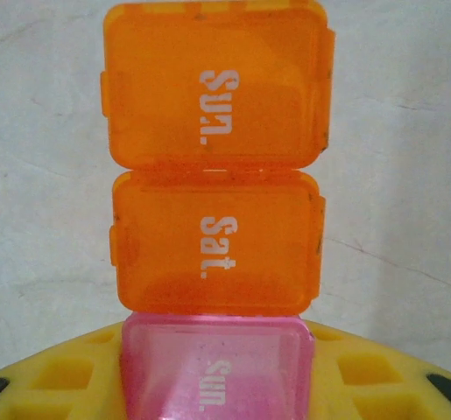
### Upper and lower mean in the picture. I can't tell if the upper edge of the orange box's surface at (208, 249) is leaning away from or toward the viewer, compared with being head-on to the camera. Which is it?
toward the viewer

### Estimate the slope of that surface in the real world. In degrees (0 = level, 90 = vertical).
28 degrees

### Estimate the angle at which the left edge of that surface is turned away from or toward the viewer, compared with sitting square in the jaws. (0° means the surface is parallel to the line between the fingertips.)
2 degrees away from the viewer

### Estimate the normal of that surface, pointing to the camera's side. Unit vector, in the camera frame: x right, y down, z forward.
(0.01, 0.17, -0.99)

